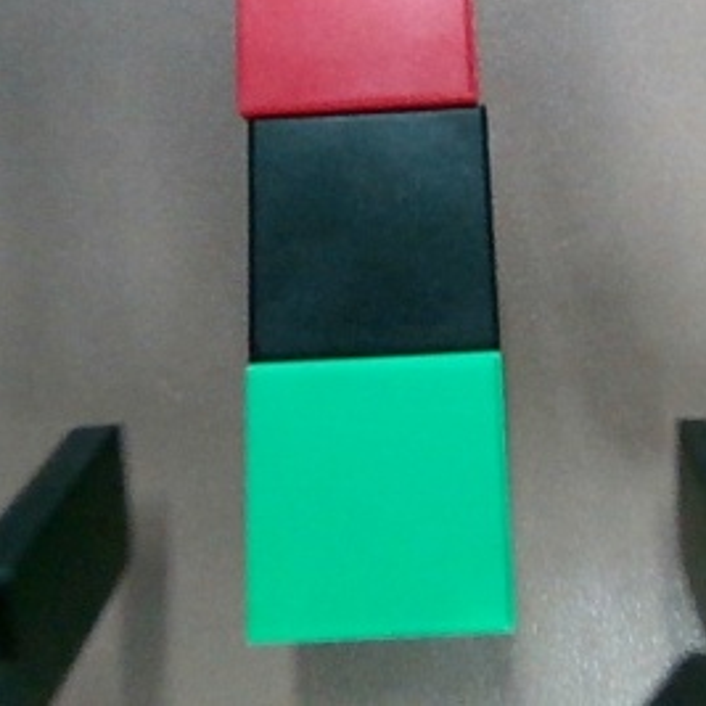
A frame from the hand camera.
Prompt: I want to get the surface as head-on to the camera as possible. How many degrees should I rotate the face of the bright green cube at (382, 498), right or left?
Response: Turn it 6° right.

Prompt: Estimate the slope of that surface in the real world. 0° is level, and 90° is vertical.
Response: 2°.

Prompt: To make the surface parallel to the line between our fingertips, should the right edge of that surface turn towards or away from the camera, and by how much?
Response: Turn it 2° away from the camera.

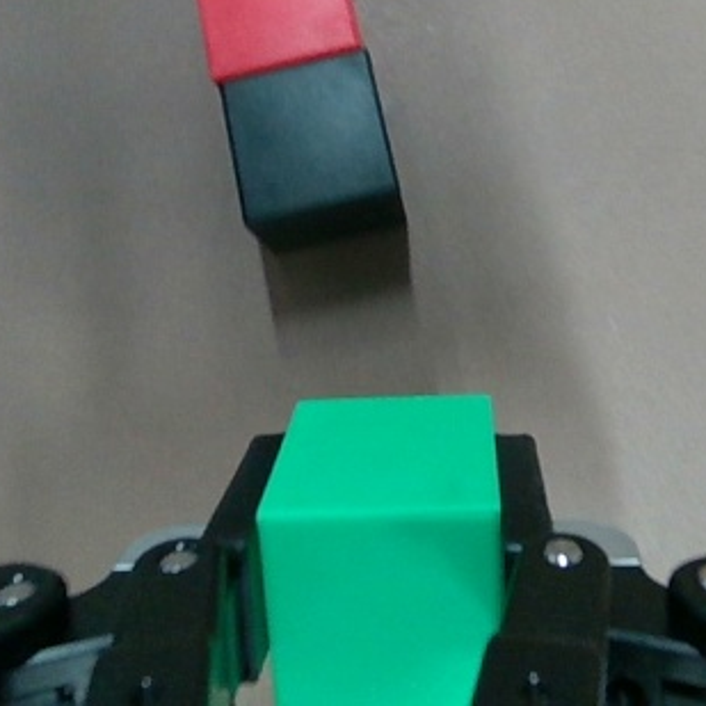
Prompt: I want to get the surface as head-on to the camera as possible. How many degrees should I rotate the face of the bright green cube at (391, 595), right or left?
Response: Turn it 7° right.

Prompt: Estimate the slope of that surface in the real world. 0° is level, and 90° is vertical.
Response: 20°.

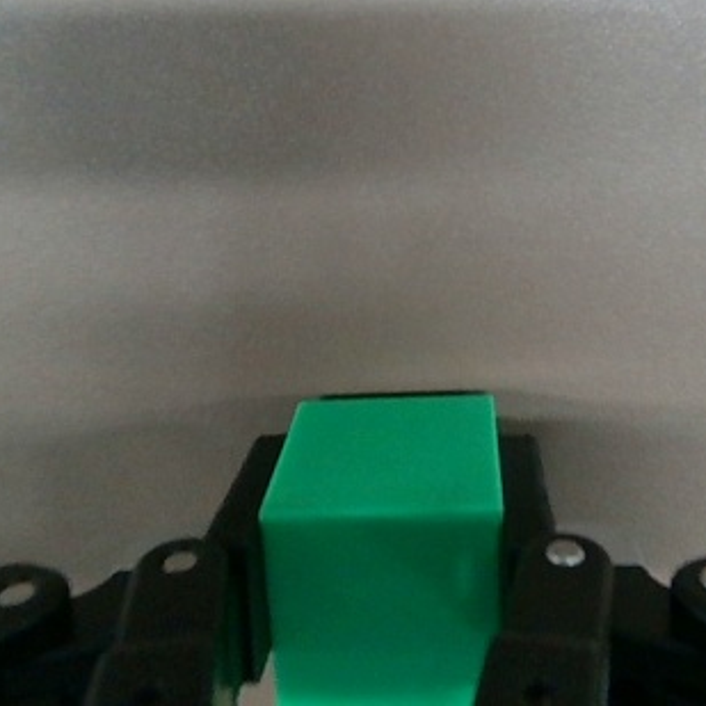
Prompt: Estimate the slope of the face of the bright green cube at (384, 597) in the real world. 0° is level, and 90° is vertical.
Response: 0°.

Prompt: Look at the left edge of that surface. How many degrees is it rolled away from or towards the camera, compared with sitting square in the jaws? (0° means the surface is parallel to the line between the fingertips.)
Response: 1° away from the camera.

